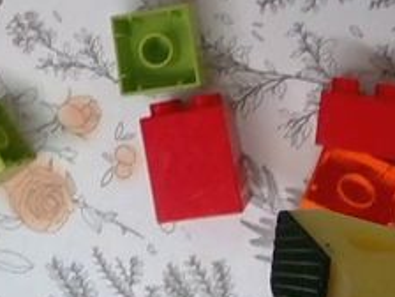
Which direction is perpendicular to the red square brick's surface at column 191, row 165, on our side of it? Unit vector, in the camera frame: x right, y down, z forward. [-0.17, 0.11, -0.98]
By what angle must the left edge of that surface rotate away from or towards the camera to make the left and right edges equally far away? turn it towards the camera by 10°
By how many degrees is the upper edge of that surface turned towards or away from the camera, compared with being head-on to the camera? towards by 8°
